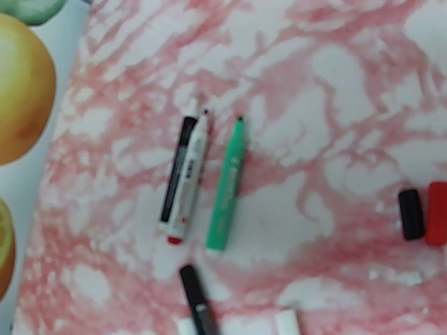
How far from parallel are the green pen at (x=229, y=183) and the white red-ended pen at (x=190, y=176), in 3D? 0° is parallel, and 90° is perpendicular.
2°.
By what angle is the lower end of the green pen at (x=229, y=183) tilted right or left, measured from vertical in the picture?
Left by 12°.
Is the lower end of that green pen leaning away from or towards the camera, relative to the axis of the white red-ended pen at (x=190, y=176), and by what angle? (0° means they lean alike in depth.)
Towards by 1°.
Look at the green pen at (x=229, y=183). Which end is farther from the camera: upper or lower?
Upper.
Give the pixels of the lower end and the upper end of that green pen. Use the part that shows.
(x=215, y=250) and (x=242, y=116)
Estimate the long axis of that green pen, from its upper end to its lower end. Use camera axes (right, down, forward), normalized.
[-0.20, 0.96, -0.20]
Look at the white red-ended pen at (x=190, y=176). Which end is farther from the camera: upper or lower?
Upper.
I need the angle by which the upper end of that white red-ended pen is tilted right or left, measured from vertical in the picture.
Right by 14°.
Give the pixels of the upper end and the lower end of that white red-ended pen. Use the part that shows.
(x=206, y=109) and (x=173, y=244)
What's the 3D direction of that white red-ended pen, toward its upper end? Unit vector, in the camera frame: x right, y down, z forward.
[0.22, -0.96, 0.18]
